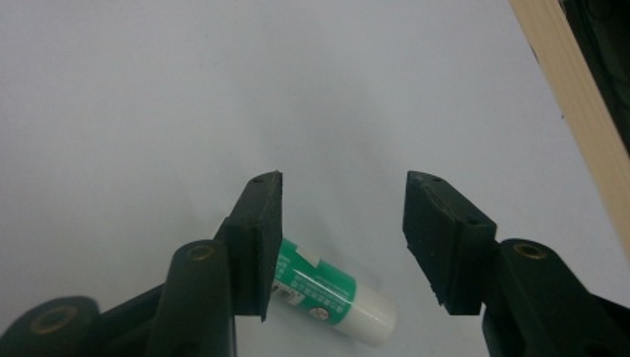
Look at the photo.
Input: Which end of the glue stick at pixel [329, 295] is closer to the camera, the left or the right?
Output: left
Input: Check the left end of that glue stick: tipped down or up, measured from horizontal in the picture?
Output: up
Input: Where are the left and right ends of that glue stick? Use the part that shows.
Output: [271, 262] and [392, 330]
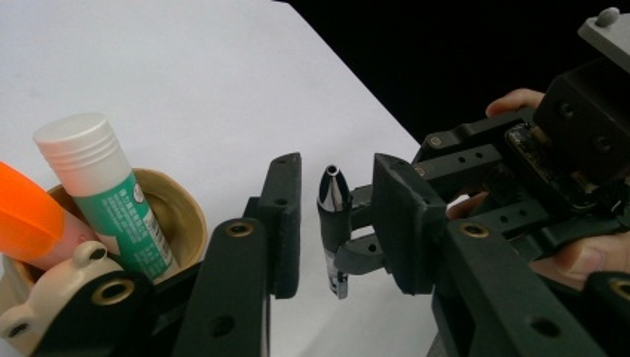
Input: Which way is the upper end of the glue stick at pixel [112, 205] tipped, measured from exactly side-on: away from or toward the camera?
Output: toward
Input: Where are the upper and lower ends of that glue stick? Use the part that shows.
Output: [60, 119] and [159, 282]
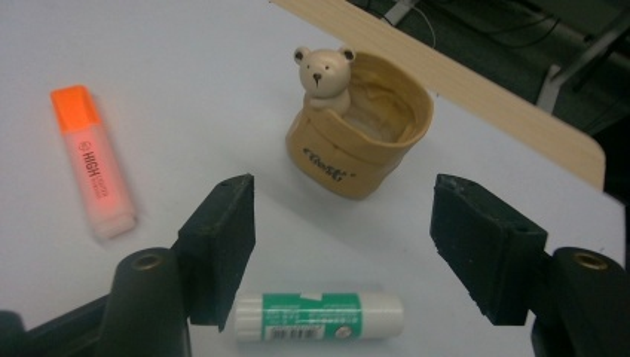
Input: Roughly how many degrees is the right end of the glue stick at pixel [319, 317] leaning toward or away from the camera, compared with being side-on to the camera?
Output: 11 degrees away
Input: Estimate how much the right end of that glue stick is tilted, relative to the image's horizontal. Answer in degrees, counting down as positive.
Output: -1
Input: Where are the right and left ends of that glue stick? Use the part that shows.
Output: [404, 314] and [234, 319]
